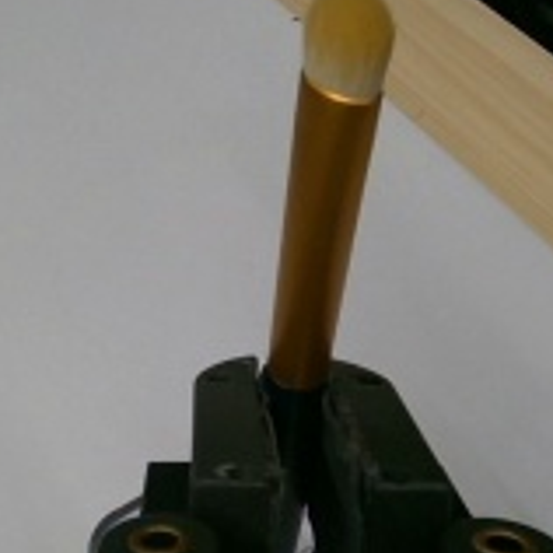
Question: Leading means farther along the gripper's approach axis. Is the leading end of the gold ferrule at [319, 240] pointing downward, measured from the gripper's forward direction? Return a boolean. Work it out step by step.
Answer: Ends: lower [298, 389]; upper [342, 82]
Axis, upper to lower (right, down, forward): [-0.08, 0.82, 0.56]
Fingers: [-0.09, -0.20, 0.98]
Result: True

